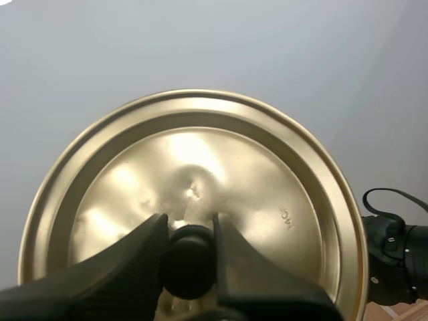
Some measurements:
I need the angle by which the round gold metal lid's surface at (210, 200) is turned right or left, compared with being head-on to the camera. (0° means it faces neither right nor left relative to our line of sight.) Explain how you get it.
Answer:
Normal (right, down, forward): x=-0.06, y=-0.15, z=-0.99
Result: 4° left
